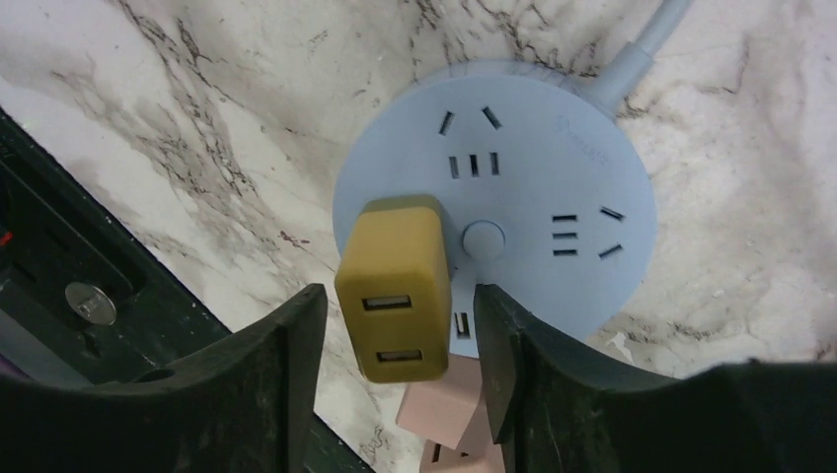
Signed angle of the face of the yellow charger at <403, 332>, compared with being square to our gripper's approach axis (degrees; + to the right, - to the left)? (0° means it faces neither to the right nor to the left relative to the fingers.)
-4
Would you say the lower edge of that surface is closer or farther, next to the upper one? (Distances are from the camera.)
farther
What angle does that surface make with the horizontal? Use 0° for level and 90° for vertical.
8°
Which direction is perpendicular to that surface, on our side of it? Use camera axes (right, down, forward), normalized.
x=-0.07, y=0.45, z=-0.89
